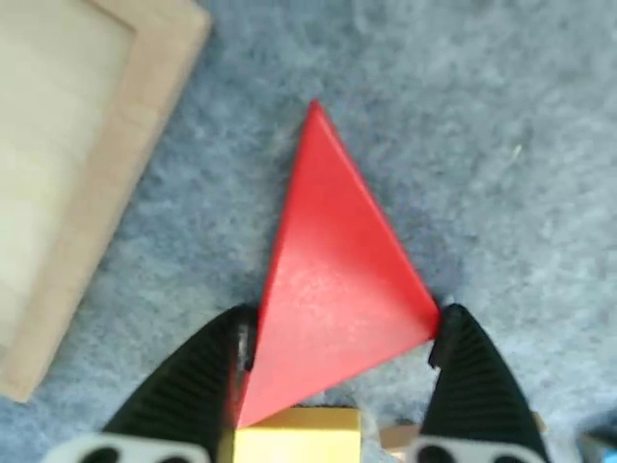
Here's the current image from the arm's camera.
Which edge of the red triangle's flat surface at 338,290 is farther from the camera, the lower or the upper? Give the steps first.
Normal (right, down, forward): (0.01, 0.41, -0.91)
Result: the lower edge

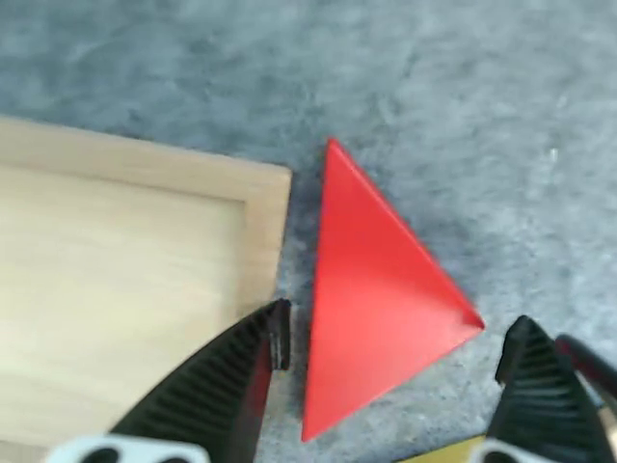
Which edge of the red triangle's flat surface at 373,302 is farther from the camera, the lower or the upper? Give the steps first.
Normal (right, down, forward): (-0.05, 0.31, -0.95)
Result: the lower edge

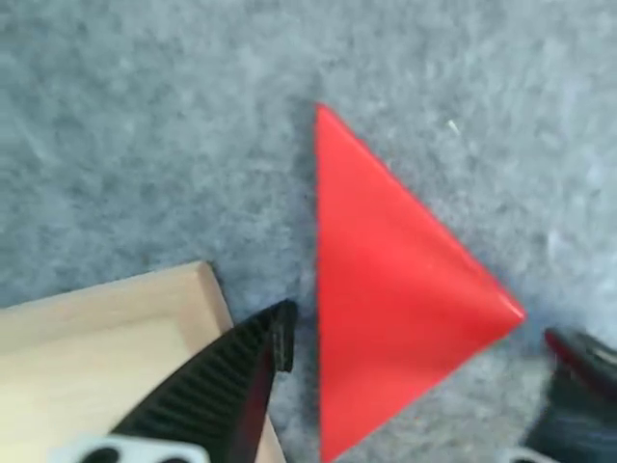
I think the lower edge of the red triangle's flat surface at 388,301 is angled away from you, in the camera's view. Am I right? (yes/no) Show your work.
Normal (right, down, forward): (-0.18, 0.30, -0.94)
Result: yes

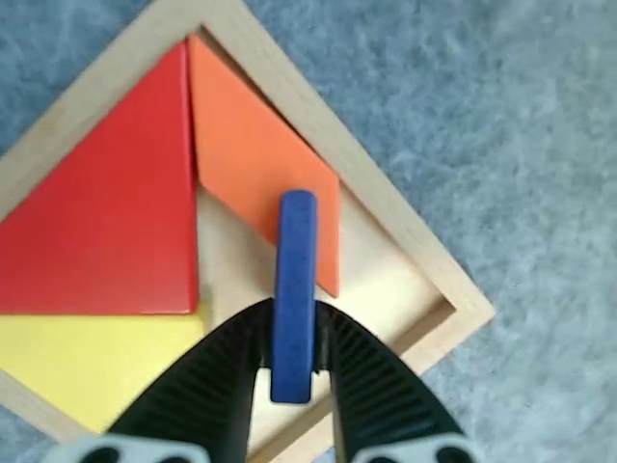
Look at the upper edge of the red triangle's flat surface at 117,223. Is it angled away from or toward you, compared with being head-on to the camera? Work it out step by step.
Normal (right, down, forward): (0.07, 0.29, -0.95)
Result: toward me

